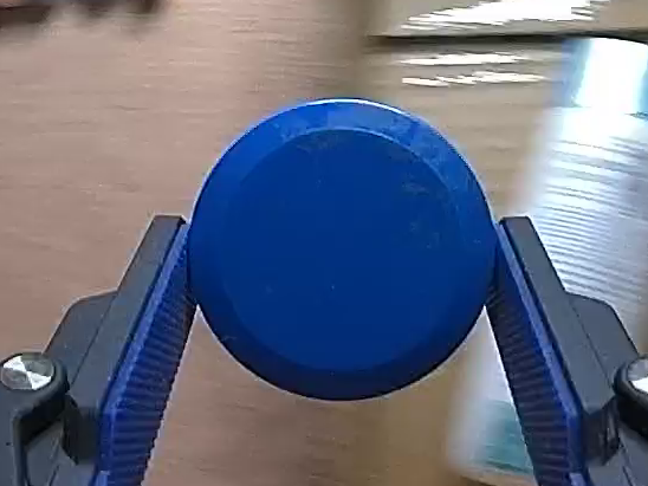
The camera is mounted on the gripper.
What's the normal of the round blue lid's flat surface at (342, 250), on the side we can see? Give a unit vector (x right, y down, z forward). x=-0.07, y=-0.01, z=-1.00
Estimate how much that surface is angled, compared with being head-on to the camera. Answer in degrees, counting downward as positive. 0
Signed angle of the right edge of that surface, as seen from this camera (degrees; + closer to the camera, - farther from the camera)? 3
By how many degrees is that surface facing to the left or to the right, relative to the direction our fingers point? 4° left
